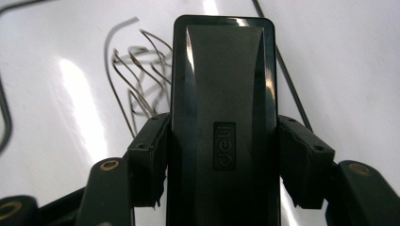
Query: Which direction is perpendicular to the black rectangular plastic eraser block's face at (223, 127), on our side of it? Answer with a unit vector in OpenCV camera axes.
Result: [0.01, -0.12, -0.99]
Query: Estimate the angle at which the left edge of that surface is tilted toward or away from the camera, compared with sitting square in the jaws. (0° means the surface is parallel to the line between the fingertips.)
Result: 0°
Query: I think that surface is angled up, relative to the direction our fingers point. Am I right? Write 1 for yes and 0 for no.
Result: 1
